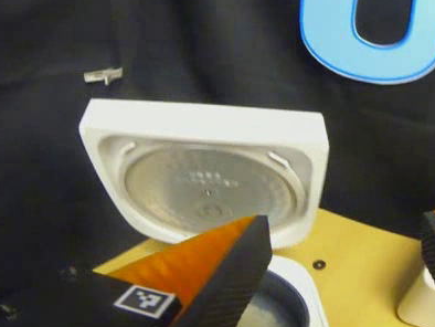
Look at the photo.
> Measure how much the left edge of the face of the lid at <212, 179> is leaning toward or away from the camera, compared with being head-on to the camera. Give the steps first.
Normal (right, down, forward): [-0.09, 0.70, -0.71]
Result: 8° away from the camera
